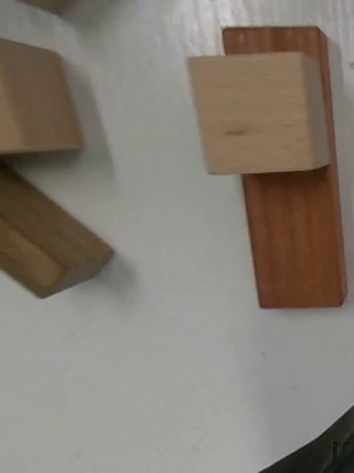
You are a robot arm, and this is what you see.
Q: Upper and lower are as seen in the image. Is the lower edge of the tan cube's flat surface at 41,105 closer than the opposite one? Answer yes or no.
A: Yes
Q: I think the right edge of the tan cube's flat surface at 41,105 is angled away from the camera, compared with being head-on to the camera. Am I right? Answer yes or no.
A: Yes
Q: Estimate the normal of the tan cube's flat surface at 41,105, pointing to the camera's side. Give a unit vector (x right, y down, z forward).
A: [0.89, -0.12, -0.44]
